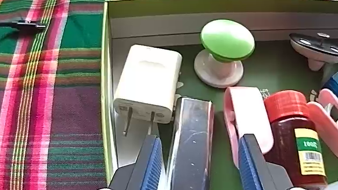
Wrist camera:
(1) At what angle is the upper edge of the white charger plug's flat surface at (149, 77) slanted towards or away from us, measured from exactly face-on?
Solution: 35° away from us
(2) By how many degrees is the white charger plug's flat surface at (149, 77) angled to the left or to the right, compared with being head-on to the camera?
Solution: 0°
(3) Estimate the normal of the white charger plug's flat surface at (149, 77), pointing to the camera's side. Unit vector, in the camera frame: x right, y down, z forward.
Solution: (0.06, -0.53, -0.85)
